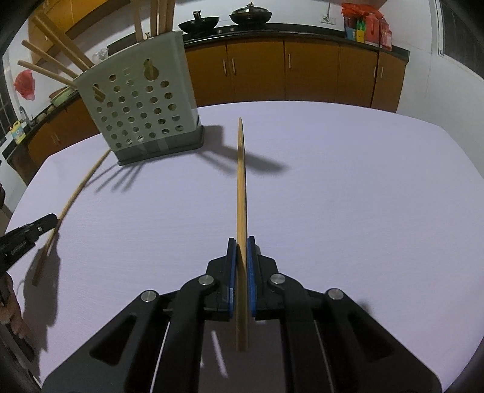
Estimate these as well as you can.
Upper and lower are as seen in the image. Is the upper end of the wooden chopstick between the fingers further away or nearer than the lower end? further away
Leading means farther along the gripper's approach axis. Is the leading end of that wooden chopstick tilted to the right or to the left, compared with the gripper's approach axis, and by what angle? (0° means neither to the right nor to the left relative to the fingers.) 0 degrees
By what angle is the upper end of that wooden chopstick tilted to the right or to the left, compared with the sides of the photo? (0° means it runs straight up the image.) 0 degrees
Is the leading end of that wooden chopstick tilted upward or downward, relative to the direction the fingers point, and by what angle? 34 degrees upward
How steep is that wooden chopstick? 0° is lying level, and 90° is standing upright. 2 degrees
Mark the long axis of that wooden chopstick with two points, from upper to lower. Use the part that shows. [241, 118] and [242, 351]
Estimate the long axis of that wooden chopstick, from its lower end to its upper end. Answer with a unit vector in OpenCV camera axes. (0.00, -0.75, 0.66)
